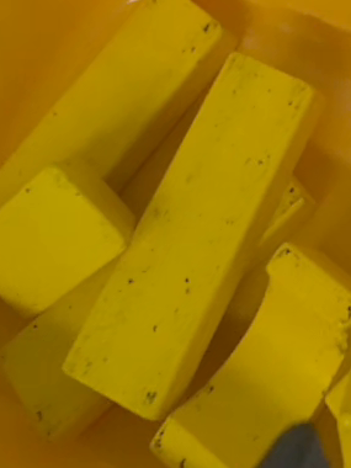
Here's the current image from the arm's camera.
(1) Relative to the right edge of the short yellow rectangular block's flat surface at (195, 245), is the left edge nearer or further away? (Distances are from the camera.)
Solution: Further away
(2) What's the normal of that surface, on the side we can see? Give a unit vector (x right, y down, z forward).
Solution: x=-0.39, y=-0.14, z=-0.91
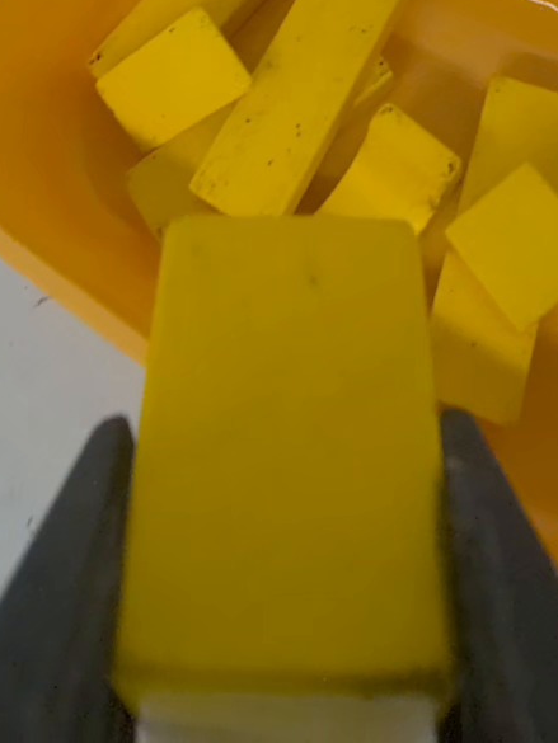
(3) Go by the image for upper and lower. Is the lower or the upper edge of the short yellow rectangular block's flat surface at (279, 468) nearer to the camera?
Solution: The lower edge
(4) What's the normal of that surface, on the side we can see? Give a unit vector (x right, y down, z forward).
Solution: x=0.02, y=-0.31, z=-0.95
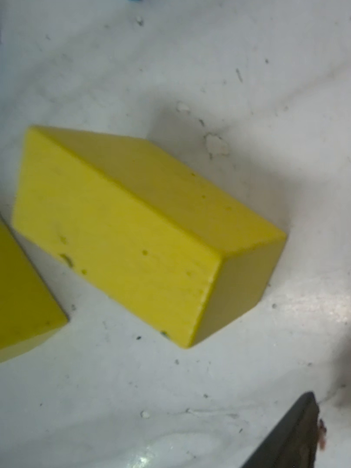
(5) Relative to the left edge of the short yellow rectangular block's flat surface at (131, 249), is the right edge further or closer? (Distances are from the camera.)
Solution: Closer
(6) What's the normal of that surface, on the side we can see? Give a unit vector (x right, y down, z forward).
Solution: x=-0.72, y=0.17, z=-0.67
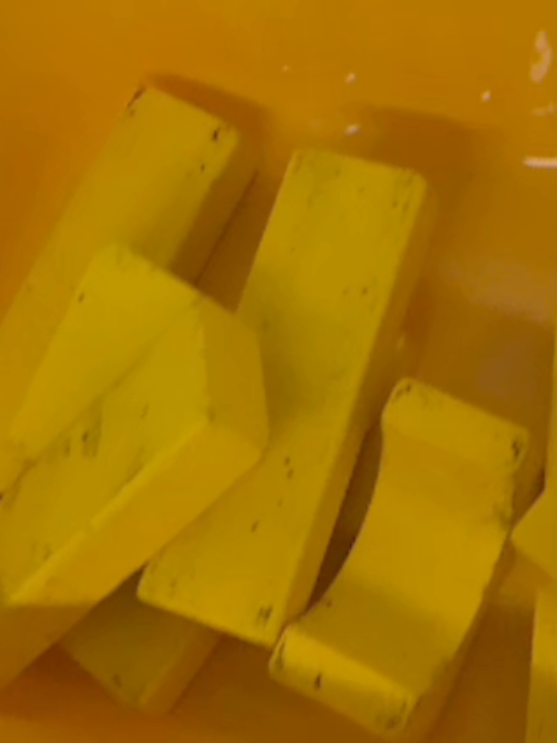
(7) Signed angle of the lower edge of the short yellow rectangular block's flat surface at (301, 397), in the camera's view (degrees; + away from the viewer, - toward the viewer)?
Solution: -18
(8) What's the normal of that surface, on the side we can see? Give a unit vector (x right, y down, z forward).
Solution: x=-0.30, y=-0.31, z=-0.90
